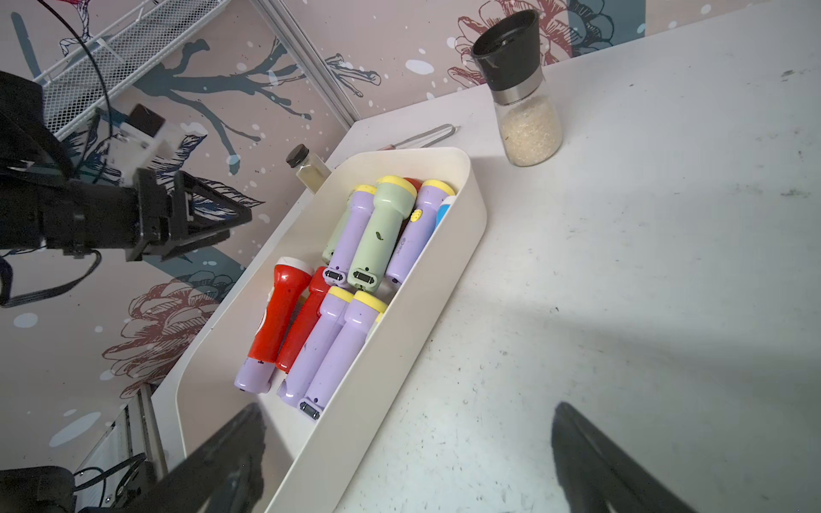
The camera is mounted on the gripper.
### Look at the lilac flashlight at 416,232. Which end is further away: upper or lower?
Upper.

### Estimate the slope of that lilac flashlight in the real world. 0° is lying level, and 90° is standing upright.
4°.

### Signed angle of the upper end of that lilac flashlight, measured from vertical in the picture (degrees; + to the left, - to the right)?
-24

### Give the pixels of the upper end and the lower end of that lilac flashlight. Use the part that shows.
440,180 and 394,282

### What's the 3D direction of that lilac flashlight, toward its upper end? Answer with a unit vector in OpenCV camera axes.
(0.41, -0.86, 0.32)

